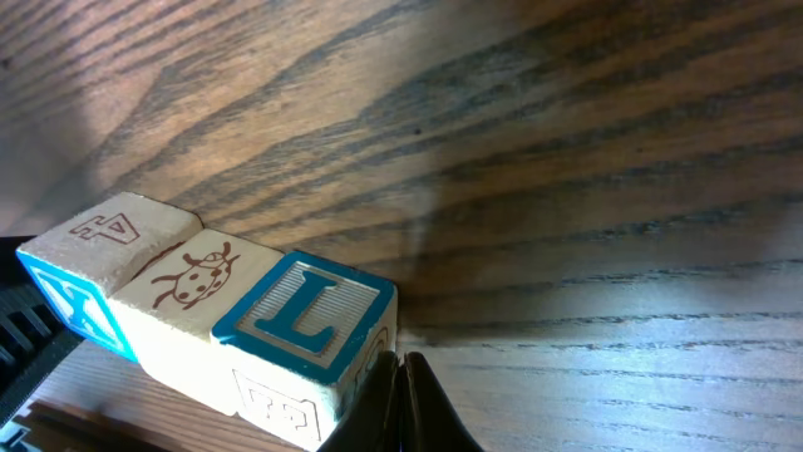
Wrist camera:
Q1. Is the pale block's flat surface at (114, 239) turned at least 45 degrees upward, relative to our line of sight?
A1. Yes.

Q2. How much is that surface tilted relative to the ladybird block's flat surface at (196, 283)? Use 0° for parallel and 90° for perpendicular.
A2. 1 degree.

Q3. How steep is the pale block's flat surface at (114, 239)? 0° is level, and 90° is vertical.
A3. 88 degrees.

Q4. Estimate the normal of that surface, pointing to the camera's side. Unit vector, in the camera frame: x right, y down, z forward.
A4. (0.06, -0.79, -0.61)

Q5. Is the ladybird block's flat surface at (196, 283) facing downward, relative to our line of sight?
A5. No.

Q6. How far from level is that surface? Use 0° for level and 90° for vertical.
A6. 89 degrees.

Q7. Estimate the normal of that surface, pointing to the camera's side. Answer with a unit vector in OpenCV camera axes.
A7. (0.05, -0.80, -0.60)

